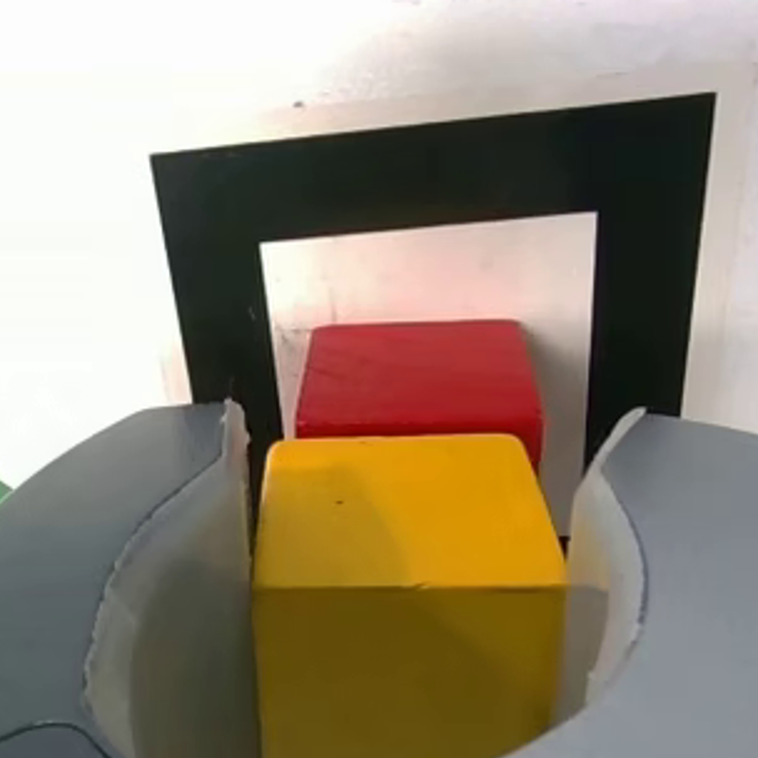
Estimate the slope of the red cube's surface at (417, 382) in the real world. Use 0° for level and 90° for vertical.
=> 89 deg.
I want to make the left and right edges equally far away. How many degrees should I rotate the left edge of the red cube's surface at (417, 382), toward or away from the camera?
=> Turn it toward the camera by 1 deg.
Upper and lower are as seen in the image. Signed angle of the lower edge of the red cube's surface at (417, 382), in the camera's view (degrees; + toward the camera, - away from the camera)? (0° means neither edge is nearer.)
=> 63
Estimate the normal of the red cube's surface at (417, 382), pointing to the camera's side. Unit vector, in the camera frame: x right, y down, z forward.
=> [-0.03, -0.89, -0.45]
